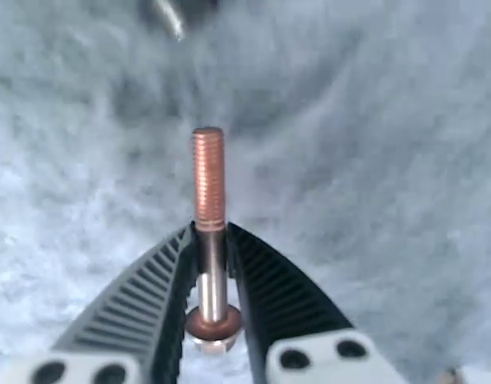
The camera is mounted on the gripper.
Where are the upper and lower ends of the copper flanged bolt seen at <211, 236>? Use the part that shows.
<206, 127> and <216, 354>
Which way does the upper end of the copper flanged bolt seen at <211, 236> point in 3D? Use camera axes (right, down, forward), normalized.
(-0.03, -0.98, -0.18)
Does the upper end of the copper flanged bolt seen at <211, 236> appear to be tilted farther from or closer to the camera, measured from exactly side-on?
Closer to the camera
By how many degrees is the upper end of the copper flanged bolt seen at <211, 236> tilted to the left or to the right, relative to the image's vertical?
To the left by 3 degrees
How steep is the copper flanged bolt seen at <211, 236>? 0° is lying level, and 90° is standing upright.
14 degrees
